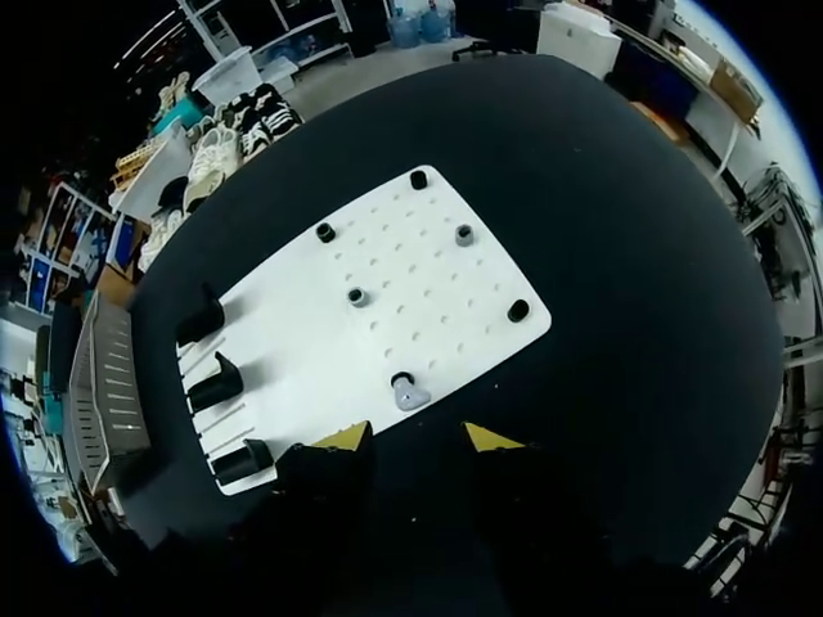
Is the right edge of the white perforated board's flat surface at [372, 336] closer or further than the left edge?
closer
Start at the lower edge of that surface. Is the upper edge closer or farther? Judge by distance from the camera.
farther
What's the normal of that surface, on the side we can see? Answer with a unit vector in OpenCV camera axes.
x=-0.15, y=-0.26, z=-0.96
